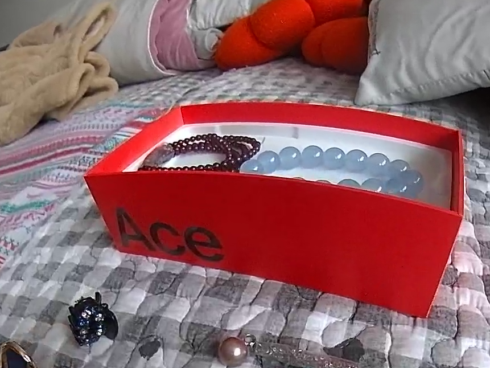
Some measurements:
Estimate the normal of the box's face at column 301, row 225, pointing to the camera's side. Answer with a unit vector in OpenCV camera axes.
(-0.44, 0.50, -0.74)
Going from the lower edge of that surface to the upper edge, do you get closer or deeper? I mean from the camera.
Closer.
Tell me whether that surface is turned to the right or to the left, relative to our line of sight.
To the left.
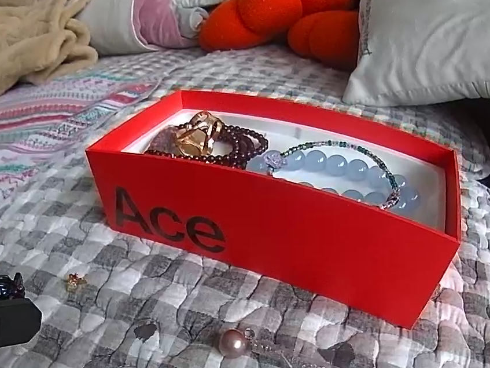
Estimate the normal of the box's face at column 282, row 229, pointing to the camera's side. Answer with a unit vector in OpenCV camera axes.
(-0.43, 0.49, -0.76)
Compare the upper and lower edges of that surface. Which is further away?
The lower edge.
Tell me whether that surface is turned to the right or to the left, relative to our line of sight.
To the left.
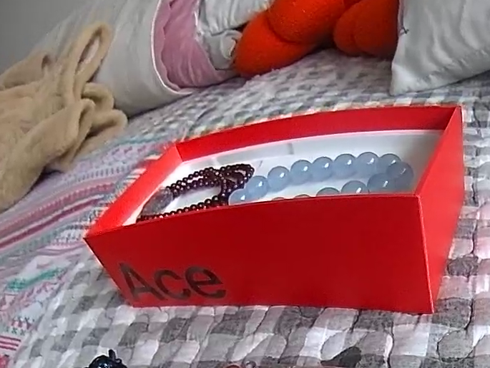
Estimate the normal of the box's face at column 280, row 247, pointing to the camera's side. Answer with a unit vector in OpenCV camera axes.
(-0.45, 0.53, -0.71)
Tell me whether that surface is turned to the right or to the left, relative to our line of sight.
To the left.
